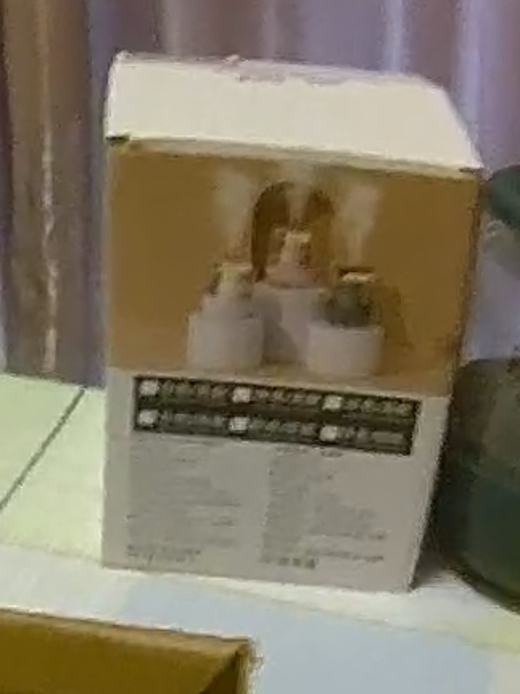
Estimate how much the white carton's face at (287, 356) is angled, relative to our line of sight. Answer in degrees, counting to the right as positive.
4
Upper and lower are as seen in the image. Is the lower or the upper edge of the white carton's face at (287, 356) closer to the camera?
the upper edge
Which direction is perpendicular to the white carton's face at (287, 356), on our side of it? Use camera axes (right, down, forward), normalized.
[0.04, 0.45, -0.89]
